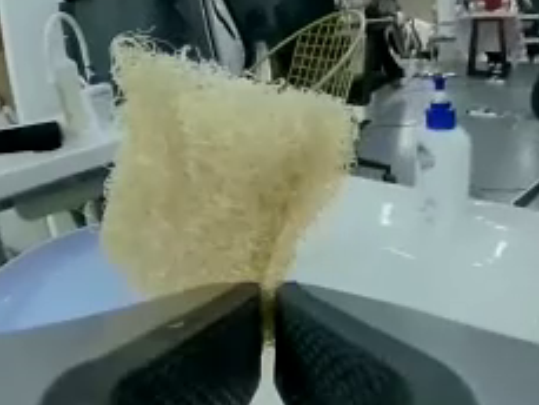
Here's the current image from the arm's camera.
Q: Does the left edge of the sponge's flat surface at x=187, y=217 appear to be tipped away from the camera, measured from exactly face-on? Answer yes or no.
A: Yes.
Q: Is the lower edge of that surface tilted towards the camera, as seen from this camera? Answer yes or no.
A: No.
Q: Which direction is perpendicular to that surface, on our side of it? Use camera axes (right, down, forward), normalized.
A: (-0.34, 0.36, -0.87)
